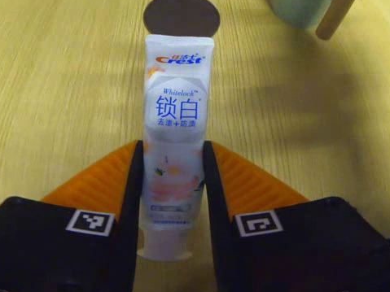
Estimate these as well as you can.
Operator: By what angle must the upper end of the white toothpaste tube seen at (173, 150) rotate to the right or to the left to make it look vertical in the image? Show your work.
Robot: Ends: upper (179, 35); lower (167, 260)
Result: turn it 3° left
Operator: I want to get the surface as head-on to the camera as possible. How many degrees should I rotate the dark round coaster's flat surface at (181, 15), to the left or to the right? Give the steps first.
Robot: Normal (right, down, forward): (0.10, -0.20, -0.97)
Result: turn it 4° left
